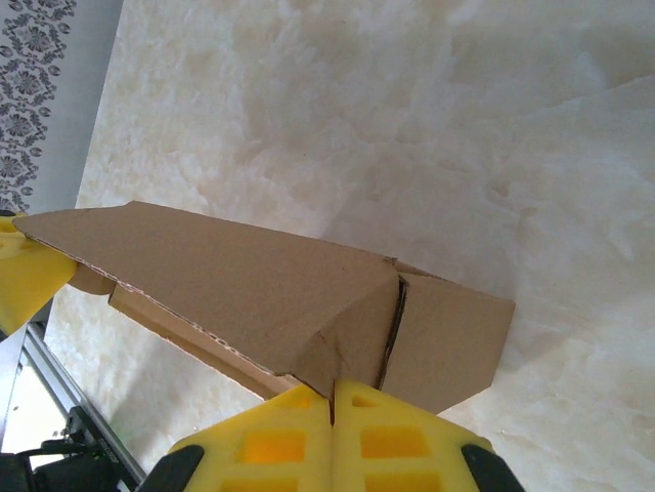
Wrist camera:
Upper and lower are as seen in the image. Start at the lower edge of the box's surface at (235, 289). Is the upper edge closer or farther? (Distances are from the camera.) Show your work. Normal (right, down, forward): (-0.03, -0.93, -0.36)
Result: farther
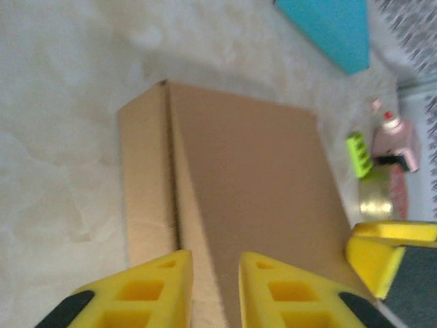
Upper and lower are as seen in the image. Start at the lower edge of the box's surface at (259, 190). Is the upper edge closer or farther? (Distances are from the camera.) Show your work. Normal (right, down, forward): (0.63, -0.29, -0.72)
Result: farther
